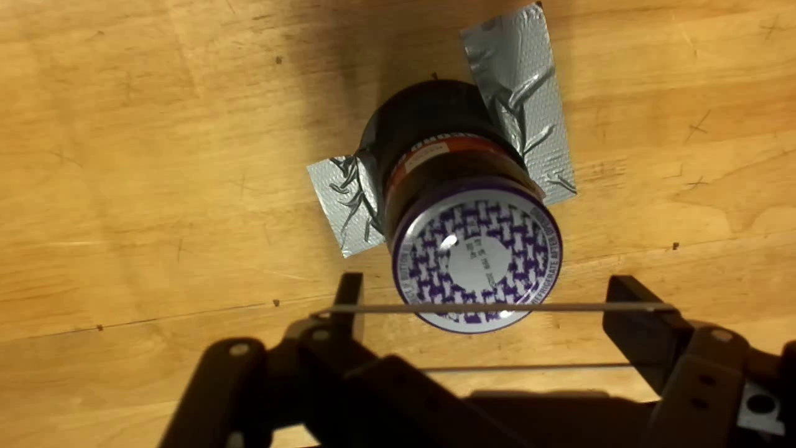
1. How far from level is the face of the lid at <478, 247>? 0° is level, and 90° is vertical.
3 deg
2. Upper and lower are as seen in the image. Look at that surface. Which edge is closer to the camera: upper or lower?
the upper edge
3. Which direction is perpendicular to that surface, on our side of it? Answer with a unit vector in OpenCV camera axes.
[-0.01, 0.37, -0.93]
